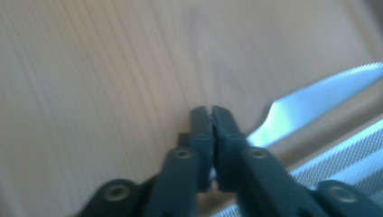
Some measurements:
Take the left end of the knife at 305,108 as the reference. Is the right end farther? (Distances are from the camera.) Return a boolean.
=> true
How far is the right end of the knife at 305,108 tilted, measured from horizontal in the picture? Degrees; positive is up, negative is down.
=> 31
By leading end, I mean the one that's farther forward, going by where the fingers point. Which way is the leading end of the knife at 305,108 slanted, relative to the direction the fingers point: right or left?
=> right
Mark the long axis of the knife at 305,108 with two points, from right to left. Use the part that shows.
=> 381,61 and 248,142
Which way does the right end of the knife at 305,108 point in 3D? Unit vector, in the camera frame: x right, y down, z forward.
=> [0.87, -0.48, 0.12]
